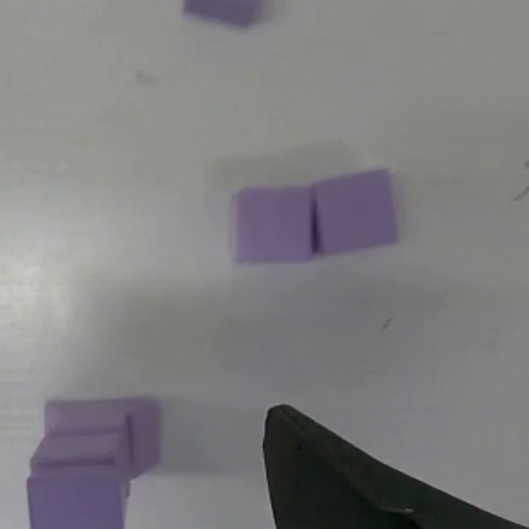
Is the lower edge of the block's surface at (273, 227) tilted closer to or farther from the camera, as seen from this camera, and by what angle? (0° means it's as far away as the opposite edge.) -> Closer by 3 degrees.
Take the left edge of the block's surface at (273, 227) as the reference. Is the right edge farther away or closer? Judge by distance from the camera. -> Farther away.
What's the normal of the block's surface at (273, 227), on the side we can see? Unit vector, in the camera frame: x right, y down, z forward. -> x=0.15, y=0.00, z=-0.99
